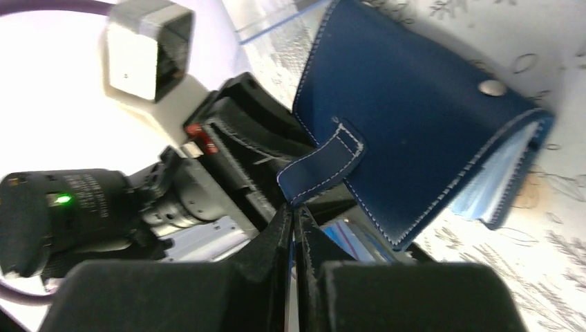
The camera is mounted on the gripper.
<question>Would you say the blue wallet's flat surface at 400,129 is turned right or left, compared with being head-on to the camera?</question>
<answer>Left</answer>
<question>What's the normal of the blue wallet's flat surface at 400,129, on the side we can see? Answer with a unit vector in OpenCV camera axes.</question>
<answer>x=-0.84, y=0.05, z=-0.54</answer>
